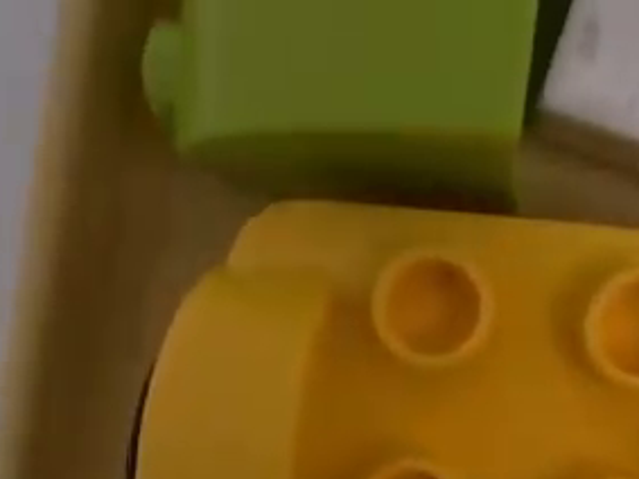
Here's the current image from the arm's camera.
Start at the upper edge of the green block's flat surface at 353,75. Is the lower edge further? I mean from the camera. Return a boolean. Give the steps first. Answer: Normal (right, down, forward): x=-0.41, y=-0.13, z=-0.90
Result: False
